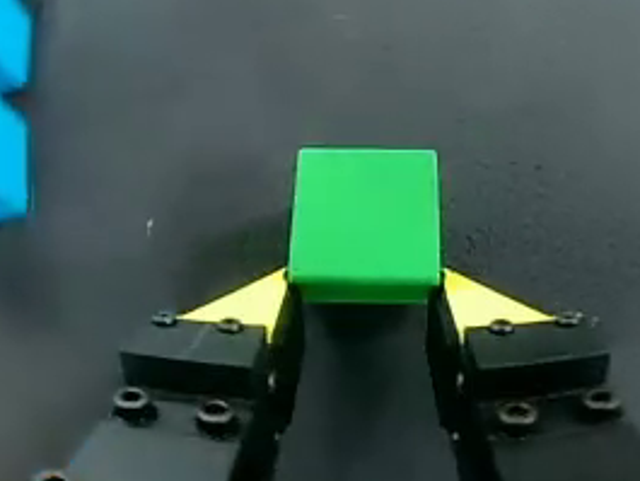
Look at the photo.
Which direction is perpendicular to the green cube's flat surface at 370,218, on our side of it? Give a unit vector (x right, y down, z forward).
x=-0.12, y=-0.26, z=-0.96

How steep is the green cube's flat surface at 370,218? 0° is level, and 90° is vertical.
6°

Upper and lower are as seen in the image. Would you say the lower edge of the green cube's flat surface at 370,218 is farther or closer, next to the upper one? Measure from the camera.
closer

